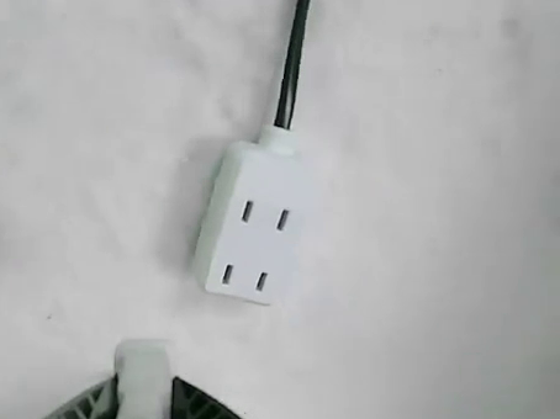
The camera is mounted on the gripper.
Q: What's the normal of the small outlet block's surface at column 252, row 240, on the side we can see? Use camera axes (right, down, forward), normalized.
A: (0.27, 0.22, -0.94)
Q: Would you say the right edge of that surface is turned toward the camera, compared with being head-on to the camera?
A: No.
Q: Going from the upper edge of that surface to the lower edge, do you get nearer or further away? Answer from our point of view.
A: Further away.
